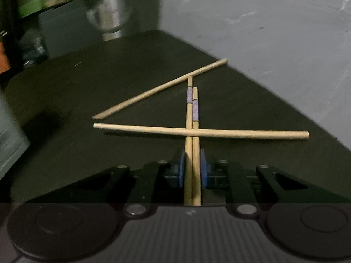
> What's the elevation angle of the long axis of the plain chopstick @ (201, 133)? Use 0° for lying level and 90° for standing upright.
1°
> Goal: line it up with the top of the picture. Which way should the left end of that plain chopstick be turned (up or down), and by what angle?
turn it 3° down
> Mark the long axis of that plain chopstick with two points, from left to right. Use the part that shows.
(93, 125) and (309, 135)
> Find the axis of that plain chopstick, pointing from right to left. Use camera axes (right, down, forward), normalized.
[-0.99, -0.05, 0.14]
